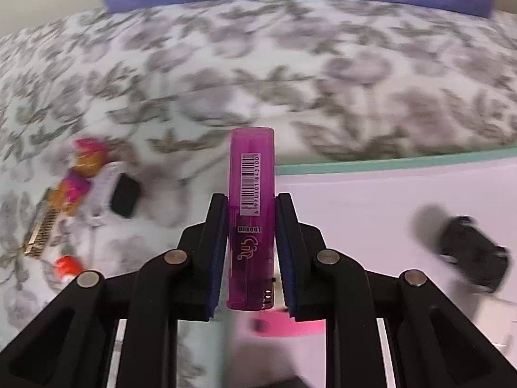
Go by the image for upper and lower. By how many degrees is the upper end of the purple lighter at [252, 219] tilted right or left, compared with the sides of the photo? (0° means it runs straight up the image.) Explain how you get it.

Ends: upper [252, 127]; lower [251, 310]
Result: 0°

